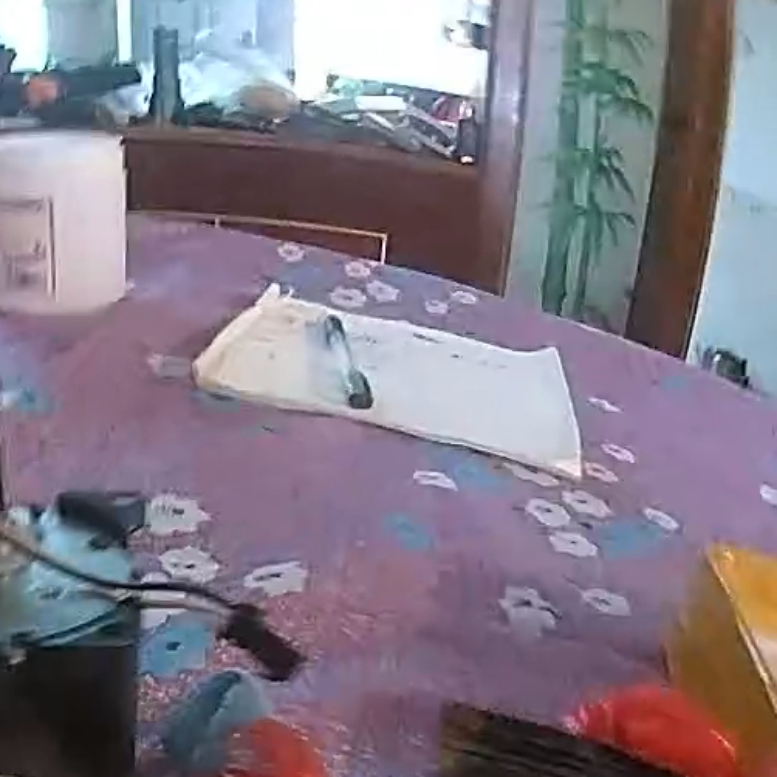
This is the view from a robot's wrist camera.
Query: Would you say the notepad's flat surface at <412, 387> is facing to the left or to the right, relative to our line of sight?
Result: Right.
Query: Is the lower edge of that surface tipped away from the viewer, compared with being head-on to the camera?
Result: No.
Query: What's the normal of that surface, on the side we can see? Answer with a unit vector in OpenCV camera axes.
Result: [0.17, -0.93, -0.31]
